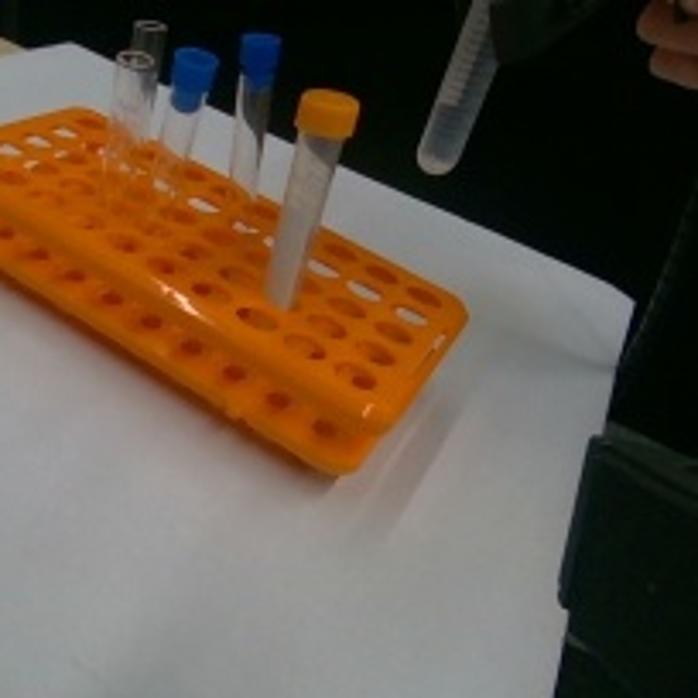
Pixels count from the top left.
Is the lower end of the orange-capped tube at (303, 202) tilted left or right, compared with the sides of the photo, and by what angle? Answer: left by 14°
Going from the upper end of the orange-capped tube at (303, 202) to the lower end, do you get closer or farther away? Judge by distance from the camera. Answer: farther away
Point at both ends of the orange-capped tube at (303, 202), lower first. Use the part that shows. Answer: (276, 305) and (332, 90)
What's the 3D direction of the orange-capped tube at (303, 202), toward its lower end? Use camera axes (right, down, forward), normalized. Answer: [-0.26, 0.82, 0.51]
